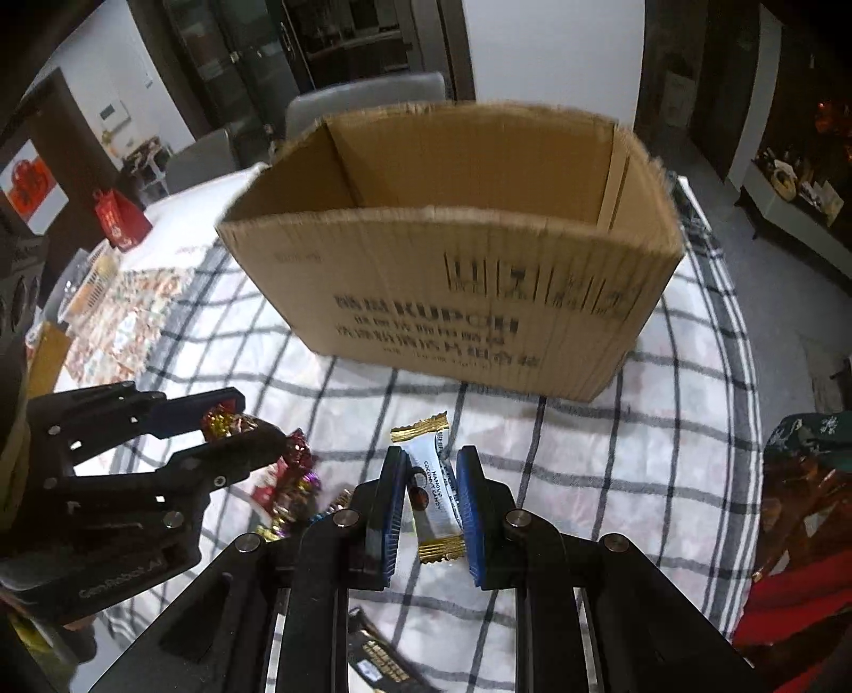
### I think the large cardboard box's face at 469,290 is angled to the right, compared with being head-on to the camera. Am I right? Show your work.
Normal (right, down, forward): [-0.28, 0.85, -0.45]
Result: No

